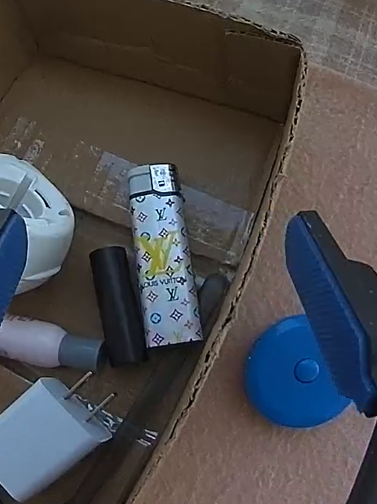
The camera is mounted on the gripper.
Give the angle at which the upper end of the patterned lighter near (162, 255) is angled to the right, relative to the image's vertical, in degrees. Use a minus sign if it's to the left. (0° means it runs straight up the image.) -7
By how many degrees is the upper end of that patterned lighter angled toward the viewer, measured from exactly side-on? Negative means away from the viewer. -15
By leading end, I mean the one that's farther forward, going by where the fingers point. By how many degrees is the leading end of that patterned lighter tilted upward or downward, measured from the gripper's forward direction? 40° up
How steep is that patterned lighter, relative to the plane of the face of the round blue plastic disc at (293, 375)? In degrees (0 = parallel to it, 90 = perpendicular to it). 0°
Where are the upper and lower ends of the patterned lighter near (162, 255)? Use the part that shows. (152, 164) and (173, 344)
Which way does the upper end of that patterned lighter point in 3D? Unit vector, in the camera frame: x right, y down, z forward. (-0.14, -0.96, 0.26)
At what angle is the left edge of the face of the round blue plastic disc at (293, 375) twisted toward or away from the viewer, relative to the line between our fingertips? 7° away
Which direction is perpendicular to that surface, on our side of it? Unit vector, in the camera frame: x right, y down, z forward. (-0.05, -0.25, -0.97)
